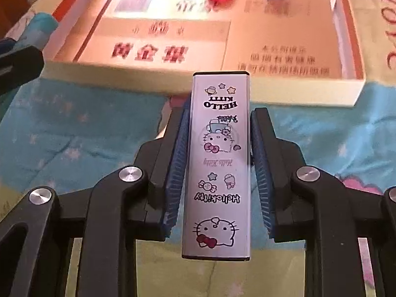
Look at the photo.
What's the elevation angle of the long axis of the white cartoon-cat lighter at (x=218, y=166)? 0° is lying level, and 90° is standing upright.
9 degrees
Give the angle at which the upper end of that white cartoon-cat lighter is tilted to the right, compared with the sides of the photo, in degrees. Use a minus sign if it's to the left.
2
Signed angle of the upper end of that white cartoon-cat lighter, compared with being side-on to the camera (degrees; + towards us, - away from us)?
-14
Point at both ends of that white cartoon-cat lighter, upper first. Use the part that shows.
(x=222, y=71) and (x=215, y=260)
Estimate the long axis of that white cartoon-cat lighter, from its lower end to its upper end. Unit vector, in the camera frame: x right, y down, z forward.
(0.07, -0.96, 0.27)
